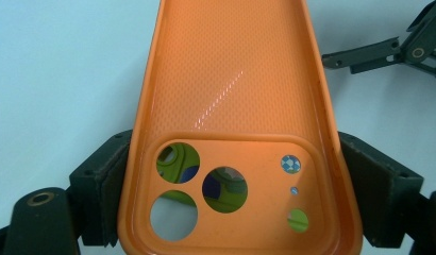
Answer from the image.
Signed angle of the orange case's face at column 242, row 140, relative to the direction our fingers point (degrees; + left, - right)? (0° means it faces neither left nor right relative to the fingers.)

-2

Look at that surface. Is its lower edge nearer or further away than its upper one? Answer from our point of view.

nearer

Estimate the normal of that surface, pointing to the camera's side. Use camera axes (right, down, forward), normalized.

[0.05, -0.44, -0.89]

